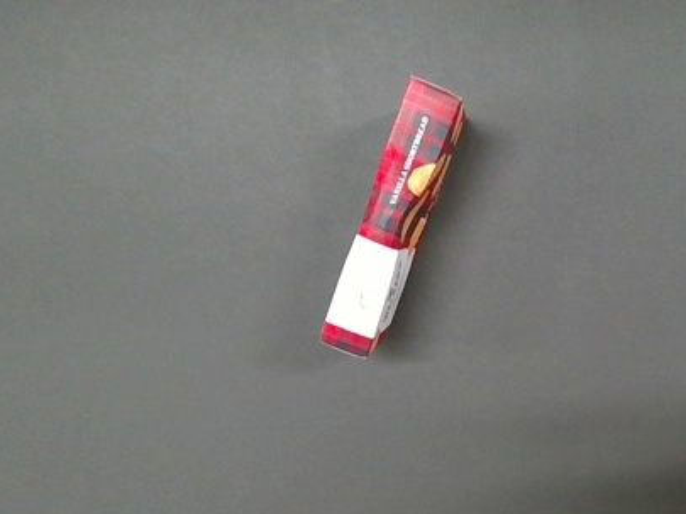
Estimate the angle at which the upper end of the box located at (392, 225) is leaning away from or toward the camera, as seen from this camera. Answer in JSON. {"direction": "toward", "degrees": 3}
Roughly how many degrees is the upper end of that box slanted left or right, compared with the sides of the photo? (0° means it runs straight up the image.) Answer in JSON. {"direction": "right", "degrees": 20}
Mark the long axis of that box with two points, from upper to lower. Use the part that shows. (441, 88) and (347, 351)
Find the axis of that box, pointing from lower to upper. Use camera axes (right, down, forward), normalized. (0.34, -0.93, -0.12)
